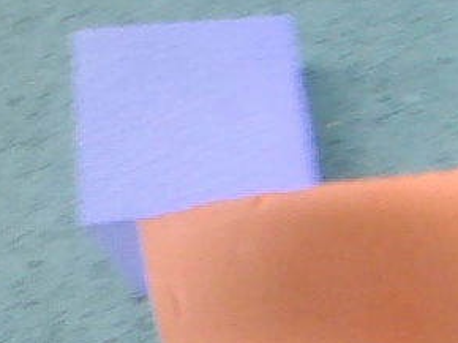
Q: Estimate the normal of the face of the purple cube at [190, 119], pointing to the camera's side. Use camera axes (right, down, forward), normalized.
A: [-0.15, -0.46, -0.87]
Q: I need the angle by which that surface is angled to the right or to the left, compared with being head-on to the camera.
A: 13 degrees left.
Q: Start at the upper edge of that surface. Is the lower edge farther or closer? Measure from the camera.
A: Closer.
